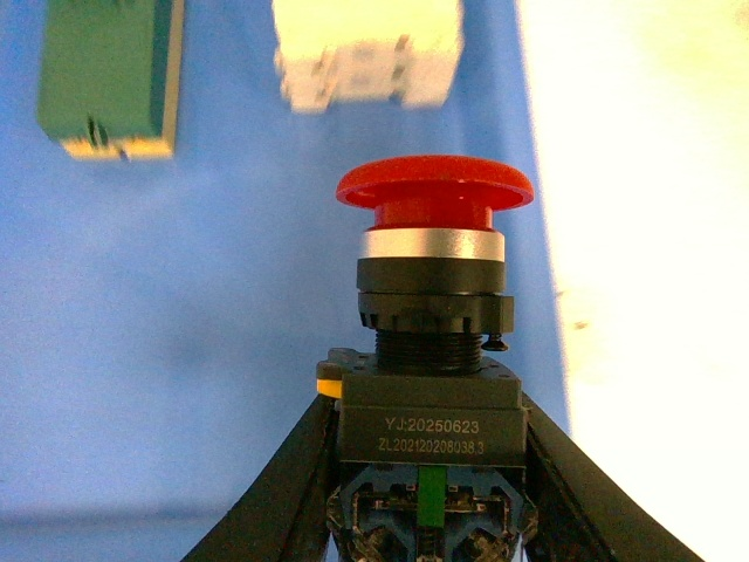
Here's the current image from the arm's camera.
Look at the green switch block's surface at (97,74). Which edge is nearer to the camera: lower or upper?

Lower.

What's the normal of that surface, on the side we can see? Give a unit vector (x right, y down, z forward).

(0.08, -0.21, -0.97)

